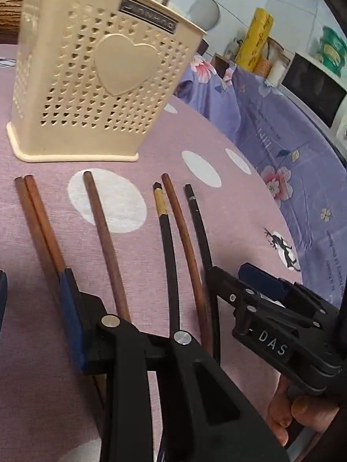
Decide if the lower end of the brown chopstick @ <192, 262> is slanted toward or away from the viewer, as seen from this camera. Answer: Toward the viewer
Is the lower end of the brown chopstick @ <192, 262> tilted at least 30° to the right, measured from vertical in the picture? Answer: No
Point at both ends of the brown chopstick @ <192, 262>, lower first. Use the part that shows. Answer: <207, 354> and <162, 174>
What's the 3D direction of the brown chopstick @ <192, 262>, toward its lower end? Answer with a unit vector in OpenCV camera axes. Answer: [0.26, 0.82, -0.50]
